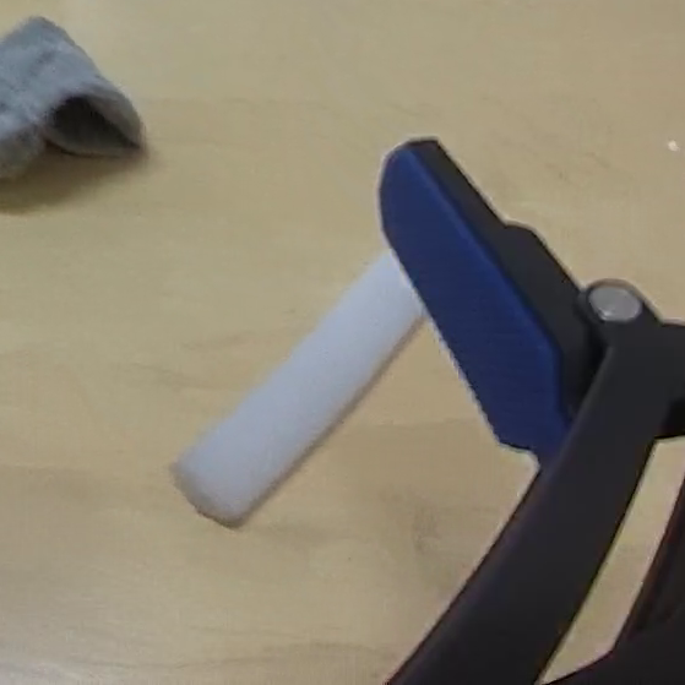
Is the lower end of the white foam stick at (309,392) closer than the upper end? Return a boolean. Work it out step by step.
Ends: lower (195,507); upper (413,265)
Axis, upper to lower (right, down, forward): (-0.52, 0.64, -0.56)
Result: True
